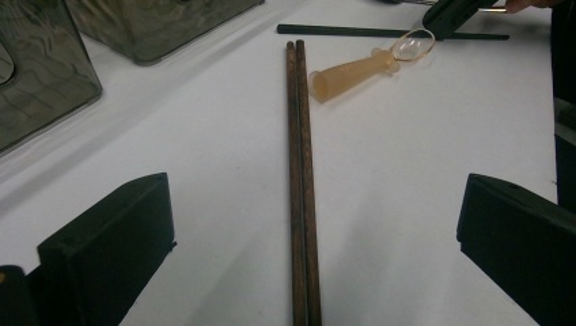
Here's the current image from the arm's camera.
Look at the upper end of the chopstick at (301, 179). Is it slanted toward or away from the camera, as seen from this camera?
away from the camera
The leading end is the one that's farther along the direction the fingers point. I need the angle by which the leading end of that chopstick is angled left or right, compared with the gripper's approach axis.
0 degrees
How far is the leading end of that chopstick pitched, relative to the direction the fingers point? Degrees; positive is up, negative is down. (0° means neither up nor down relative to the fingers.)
34
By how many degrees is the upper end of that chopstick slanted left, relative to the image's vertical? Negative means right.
2
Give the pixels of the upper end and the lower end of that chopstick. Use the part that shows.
(296, 40) and (306, 325)
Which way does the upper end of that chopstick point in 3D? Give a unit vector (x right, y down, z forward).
[0.00, -0.79, 0.61]
